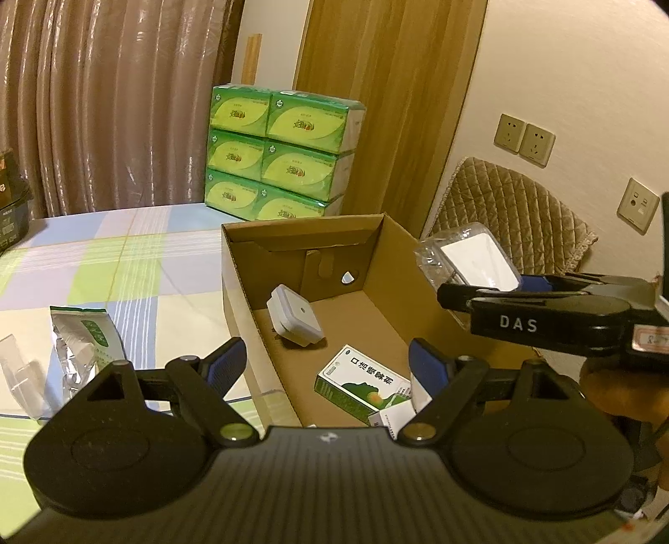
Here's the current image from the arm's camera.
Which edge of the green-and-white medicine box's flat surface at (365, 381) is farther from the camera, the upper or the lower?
Upper.
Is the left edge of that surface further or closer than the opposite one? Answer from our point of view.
Closer.
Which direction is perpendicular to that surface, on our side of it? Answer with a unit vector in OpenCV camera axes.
(0.17, -0.79, -0.60)
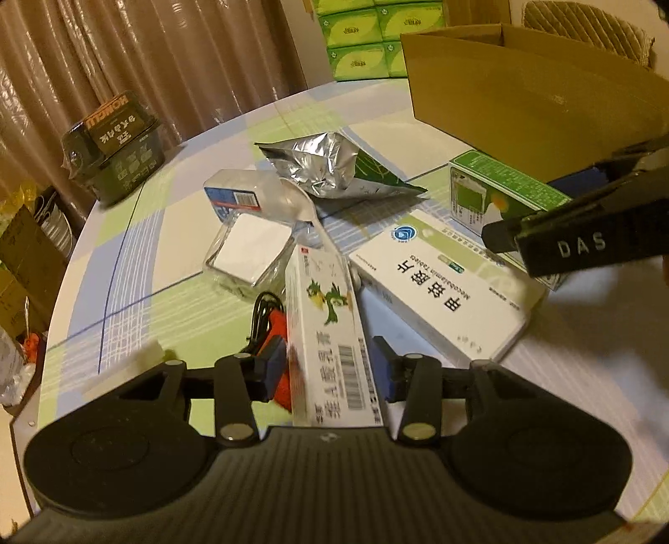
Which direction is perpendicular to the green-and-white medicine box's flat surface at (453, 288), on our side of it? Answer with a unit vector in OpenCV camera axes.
(-0.25, -0.66, -0.71)
